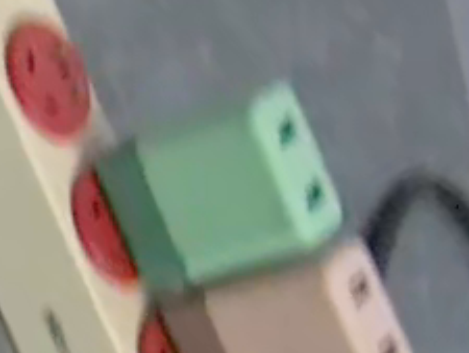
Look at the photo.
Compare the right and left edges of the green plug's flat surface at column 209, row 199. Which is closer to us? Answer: right
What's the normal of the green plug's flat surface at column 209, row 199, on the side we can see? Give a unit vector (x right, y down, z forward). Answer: [-0.36, 0.21, -0.91]
